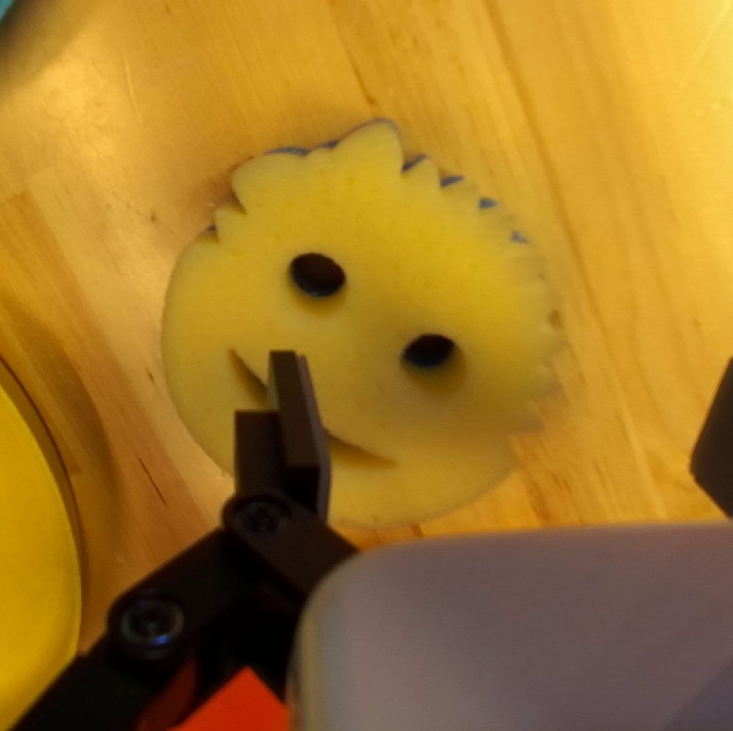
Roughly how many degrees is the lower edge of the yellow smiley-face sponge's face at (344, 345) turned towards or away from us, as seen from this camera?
away from us by 20°

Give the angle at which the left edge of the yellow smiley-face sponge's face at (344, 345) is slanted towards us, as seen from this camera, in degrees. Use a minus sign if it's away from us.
-5

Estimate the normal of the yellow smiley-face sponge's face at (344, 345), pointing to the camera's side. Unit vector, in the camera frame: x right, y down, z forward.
x=-0.06, y=0.36, z=-0.93

